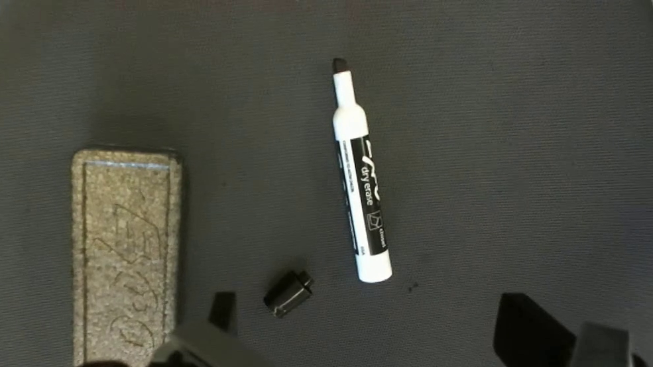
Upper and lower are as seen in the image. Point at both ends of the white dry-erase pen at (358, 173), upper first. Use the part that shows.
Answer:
(340, 57) and (375, 283)
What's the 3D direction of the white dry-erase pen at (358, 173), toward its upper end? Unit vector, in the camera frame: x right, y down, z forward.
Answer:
(-0.17, -0.98, -0.13)
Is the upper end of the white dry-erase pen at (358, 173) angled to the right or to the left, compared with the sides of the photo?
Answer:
Left
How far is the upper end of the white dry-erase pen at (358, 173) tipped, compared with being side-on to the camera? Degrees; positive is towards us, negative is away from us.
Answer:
7
